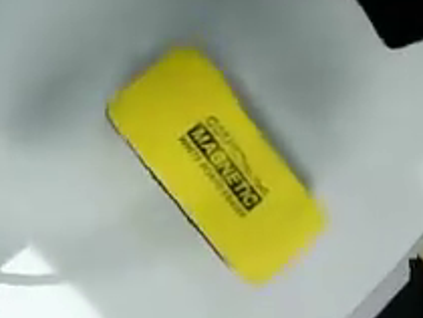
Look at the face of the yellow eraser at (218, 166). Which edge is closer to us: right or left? the left edge
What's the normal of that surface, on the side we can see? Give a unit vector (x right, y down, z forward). [0.23, 0.03, -0.97]
